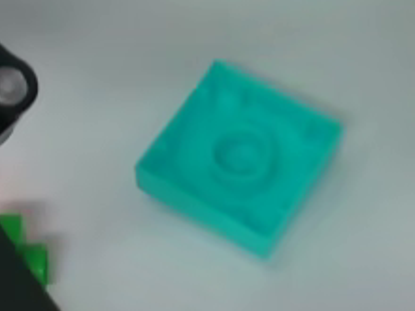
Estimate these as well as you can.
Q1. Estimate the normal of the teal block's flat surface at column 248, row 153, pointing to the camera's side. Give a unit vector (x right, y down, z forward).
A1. x=0.00, y=-0.46, z=-0.89

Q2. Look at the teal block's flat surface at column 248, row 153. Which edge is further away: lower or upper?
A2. upper

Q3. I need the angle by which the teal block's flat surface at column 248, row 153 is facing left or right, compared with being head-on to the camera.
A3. right by 2 deg

